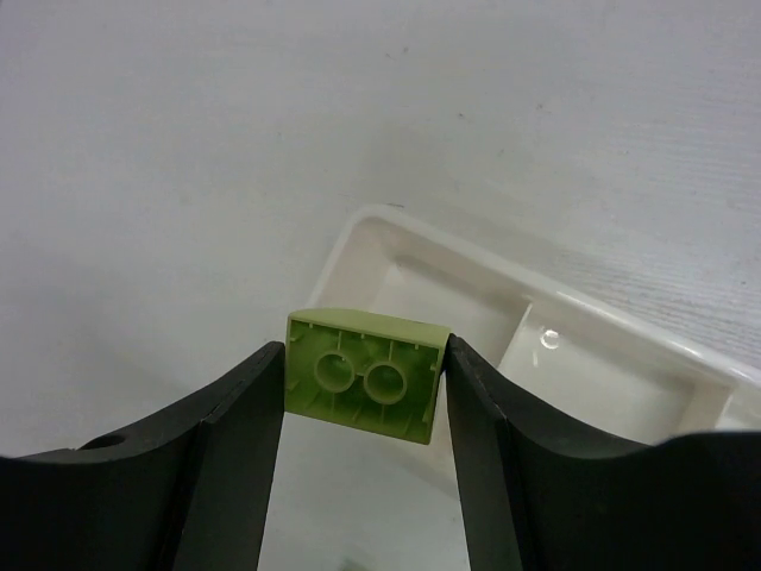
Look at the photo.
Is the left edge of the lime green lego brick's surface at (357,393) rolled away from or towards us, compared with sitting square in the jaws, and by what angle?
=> 10 degrees away
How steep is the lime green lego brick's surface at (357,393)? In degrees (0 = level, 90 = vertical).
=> 16 degrees
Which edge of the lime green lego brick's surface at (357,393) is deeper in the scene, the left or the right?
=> left
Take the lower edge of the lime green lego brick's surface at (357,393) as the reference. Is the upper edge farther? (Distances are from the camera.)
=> no
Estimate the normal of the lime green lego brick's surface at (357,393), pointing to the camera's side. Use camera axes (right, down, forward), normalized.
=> (-0.19, 0.13, -0.97)
